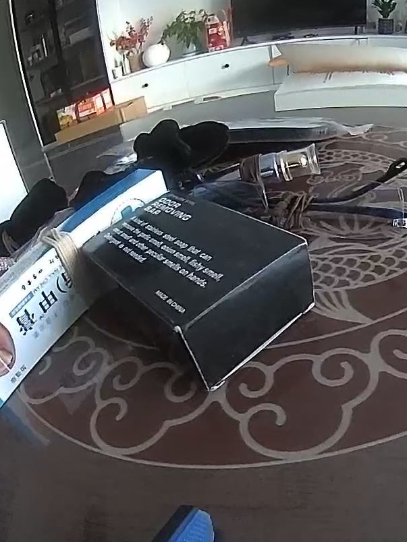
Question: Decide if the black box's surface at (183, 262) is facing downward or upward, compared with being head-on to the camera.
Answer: upward

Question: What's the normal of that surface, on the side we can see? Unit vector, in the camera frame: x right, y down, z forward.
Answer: x=-0.30, y=-0.77, z=-0.56

